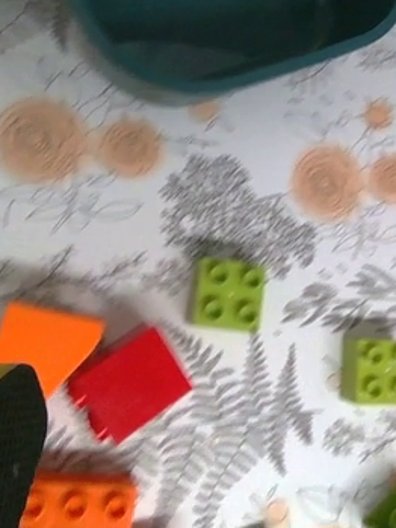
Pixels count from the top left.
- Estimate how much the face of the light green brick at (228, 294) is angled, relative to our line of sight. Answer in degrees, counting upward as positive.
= 0
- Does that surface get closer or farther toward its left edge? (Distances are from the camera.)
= closer
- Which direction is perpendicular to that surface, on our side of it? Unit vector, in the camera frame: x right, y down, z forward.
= (0.23, -0.04, -0.97)
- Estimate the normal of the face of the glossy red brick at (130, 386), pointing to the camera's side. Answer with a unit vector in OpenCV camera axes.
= (0.21, -0.02, -0.98)
